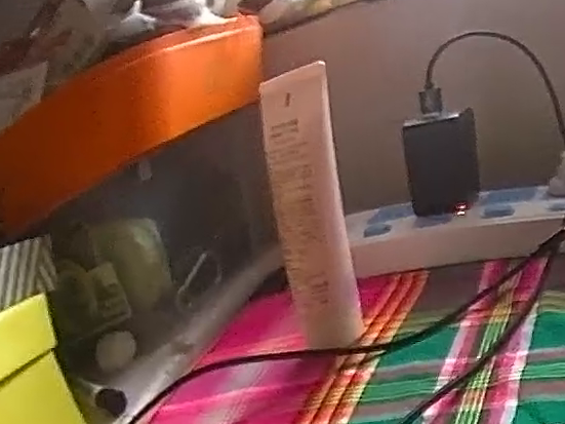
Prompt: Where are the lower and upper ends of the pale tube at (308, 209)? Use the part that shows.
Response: (336, 350) and (294, 68)

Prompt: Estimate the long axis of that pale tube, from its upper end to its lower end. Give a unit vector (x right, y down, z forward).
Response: x=0.25, y=0.96, z=0.12

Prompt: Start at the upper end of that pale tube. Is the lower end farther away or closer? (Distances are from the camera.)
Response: Farther away.

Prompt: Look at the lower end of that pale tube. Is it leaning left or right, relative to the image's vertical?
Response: Right.

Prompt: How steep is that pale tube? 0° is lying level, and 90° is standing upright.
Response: 85°.

